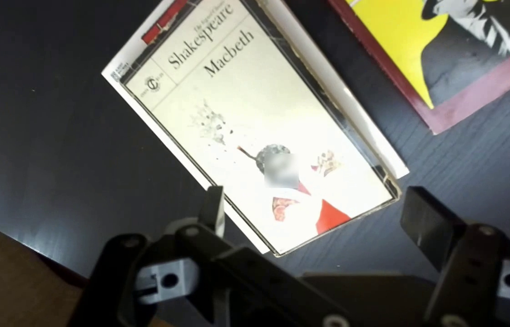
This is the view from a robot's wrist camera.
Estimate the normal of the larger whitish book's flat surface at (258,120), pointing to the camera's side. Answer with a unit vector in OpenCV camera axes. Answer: x=-0.20, y=0.39, z=-0.90
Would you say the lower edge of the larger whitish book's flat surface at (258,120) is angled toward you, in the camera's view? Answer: no
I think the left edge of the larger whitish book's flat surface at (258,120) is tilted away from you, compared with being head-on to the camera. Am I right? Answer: yes
